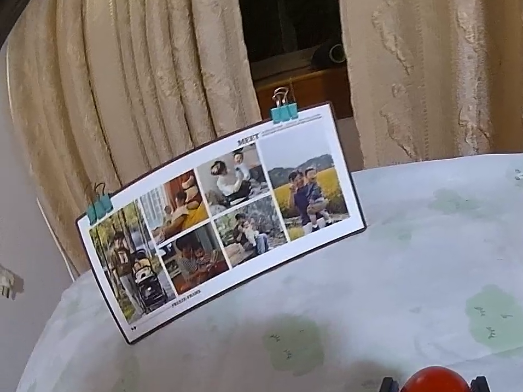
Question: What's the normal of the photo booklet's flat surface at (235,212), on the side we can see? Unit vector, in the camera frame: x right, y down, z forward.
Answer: [0.04, 0.00, -1.00]

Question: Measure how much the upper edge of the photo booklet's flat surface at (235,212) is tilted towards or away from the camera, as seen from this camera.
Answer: Towards the camera by 3°

